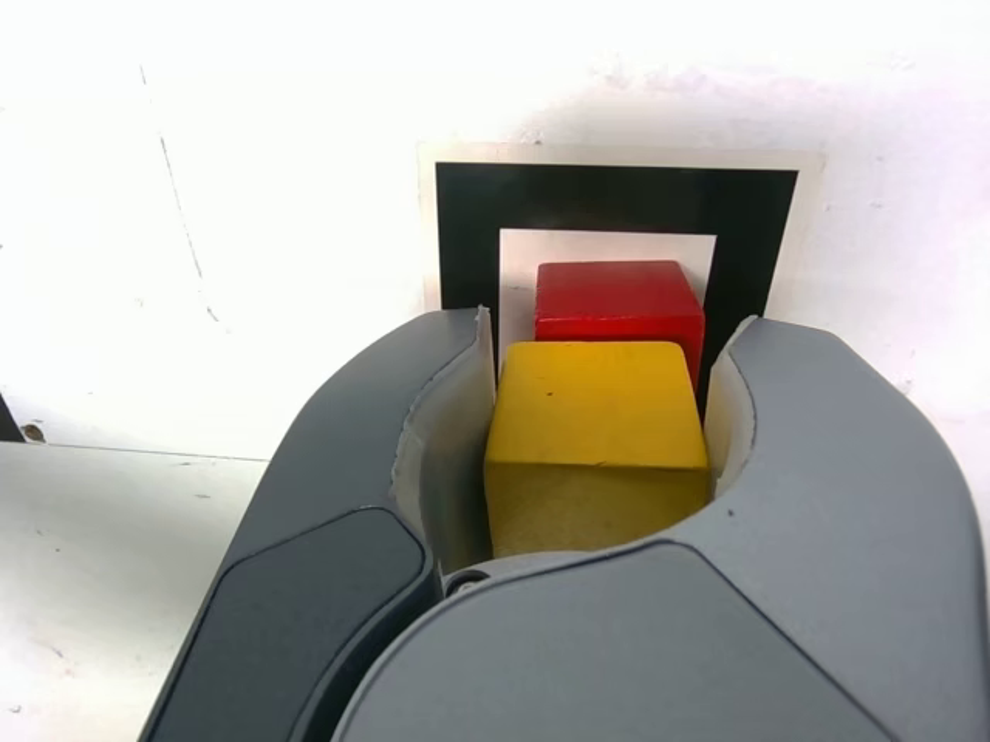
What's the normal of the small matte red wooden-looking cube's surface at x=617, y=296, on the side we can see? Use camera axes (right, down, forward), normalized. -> [-0.06, -0.87, -0.49]
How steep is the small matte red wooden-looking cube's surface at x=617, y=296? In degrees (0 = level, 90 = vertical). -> 90 deg
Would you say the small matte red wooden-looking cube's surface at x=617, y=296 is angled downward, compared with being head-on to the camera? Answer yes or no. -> no
